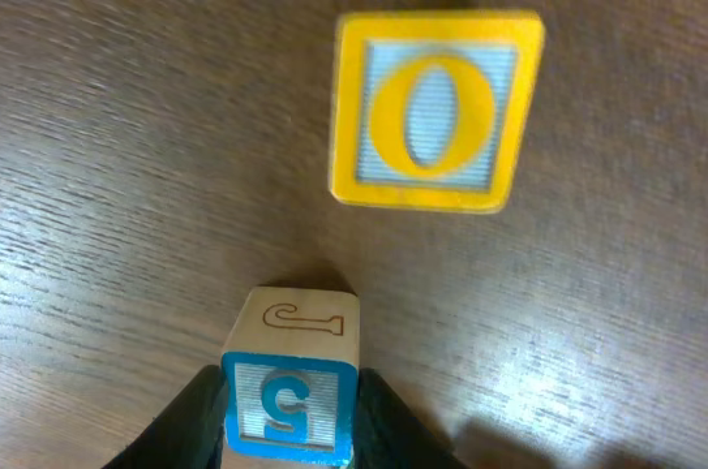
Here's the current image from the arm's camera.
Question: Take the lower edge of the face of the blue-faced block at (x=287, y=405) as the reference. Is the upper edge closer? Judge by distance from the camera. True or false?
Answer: true

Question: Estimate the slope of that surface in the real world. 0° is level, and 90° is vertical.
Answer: 6°

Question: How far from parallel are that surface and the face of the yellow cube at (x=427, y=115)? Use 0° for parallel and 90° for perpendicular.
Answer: 7°

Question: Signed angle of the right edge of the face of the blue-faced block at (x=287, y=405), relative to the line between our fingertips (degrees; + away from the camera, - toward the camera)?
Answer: -6

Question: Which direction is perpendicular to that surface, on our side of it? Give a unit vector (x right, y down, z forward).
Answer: x=0.03, y=0.25, z=-0.97

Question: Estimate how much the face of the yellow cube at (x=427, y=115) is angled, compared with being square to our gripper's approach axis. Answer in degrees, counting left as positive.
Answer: 9

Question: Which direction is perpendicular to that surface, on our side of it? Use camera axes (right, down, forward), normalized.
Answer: x=-0.03, y=0.35, z=-0.94

